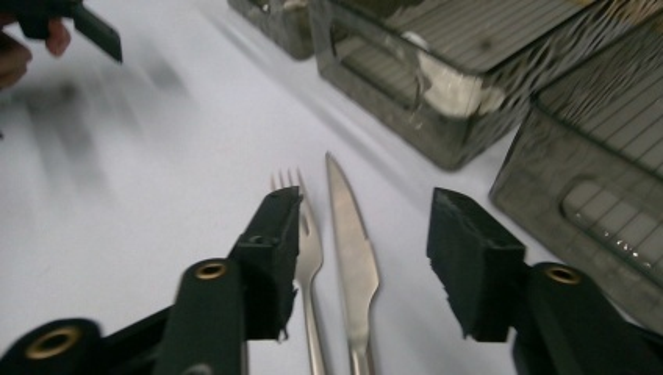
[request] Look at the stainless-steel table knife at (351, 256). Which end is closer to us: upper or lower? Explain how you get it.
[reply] Ends: lower (368, 374); upper (337, 152)
Axis, upper to lower (right, down, forward): x=0.09, y=0.80, z=-0.59
Result: lower
